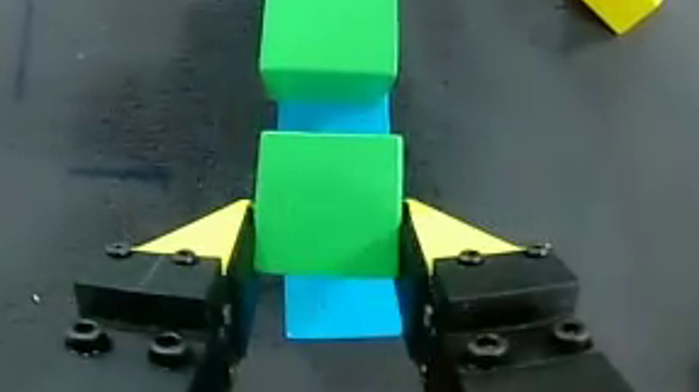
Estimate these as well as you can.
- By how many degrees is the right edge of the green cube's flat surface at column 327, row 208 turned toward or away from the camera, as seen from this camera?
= 1° away from the camera.
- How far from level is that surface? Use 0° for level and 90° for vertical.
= 2°.
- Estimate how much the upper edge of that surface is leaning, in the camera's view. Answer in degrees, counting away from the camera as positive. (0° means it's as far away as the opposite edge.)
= -2
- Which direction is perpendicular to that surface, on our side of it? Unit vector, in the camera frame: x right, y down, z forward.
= (0.05, 0.01, -1.00)
